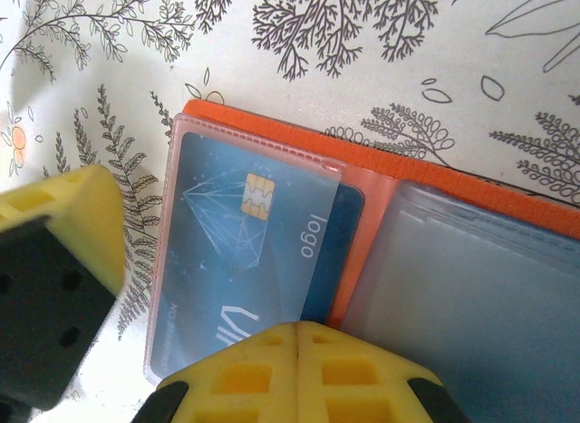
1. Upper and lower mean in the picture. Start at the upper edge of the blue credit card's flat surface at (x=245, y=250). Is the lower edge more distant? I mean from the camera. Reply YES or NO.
YES
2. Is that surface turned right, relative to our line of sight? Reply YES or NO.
NO
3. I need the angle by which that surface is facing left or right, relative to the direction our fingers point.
left by 31°
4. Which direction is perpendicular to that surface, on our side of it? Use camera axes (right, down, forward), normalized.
[-0.50, 0.15, -0.85]
